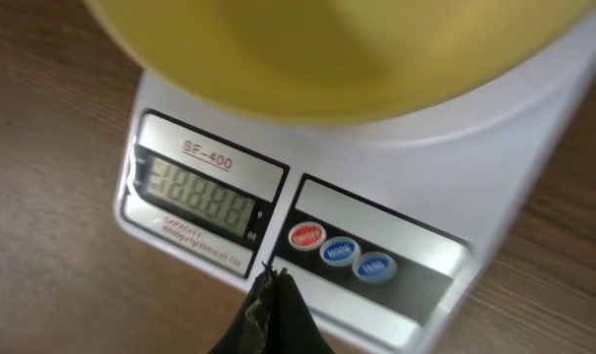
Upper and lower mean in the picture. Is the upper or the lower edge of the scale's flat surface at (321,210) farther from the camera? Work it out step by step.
Normal (right, down, forward): (-0.19, 0.17, -0.97)
Result: Lower
